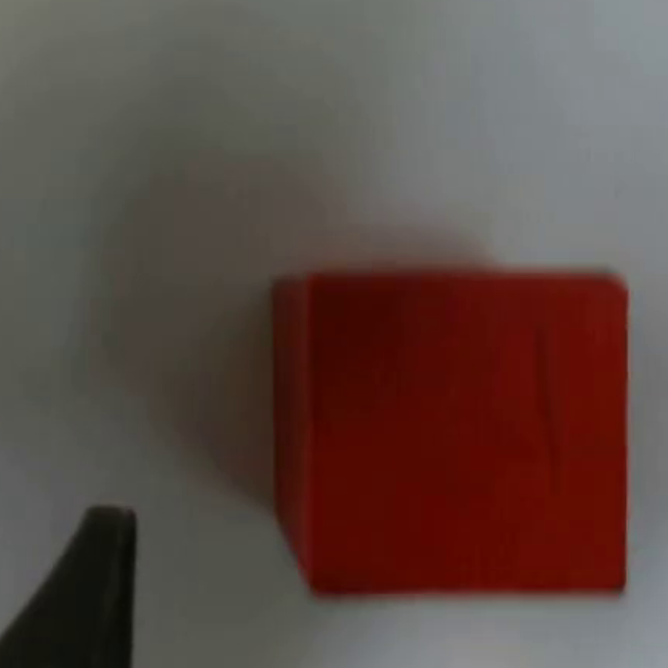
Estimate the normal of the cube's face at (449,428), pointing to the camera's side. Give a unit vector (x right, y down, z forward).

(0.17, -0.02, -0.99)

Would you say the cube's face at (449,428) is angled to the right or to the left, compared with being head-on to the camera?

To the right.

